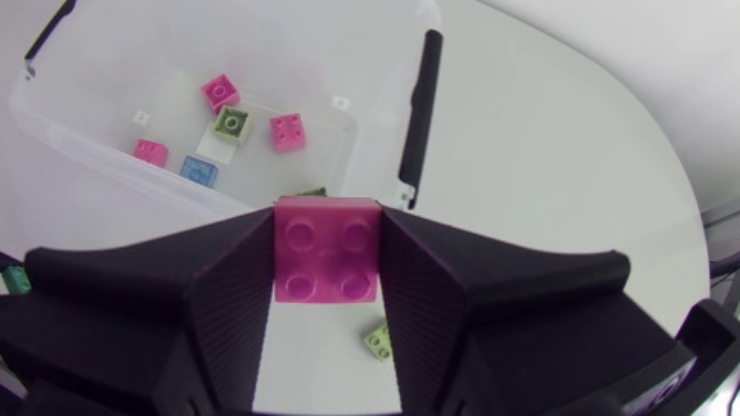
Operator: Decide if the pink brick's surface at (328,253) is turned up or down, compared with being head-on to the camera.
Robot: down
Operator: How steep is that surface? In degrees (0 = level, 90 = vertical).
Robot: 27 deg
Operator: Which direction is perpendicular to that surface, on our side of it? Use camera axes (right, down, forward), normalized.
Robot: [0.11, 0.26, -0.96]
